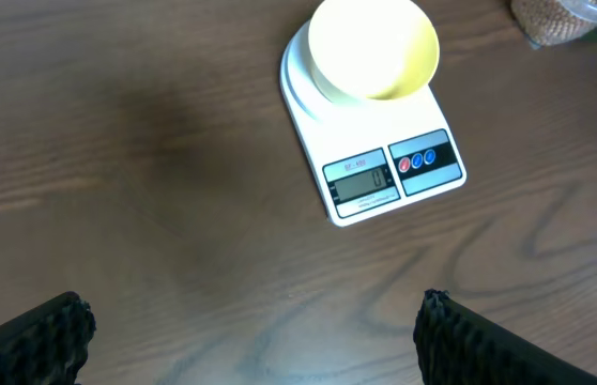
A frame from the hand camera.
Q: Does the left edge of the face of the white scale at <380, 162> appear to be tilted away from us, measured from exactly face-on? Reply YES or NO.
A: NO
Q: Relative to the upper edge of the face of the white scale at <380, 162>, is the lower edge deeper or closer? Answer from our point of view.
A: closer
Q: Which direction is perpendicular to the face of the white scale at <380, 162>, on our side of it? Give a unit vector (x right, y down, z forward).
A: x=0.21, y=-0.16, z=-0.96
